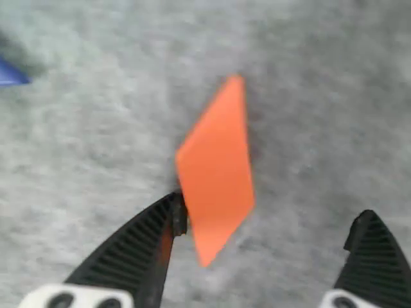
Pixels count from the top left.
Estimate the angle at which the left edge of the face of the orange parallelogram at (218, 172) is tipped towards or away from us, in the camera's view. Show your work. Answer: Normal (right, down, forward): (0.02, 0.37, -0.93)
Result: towards by 4°
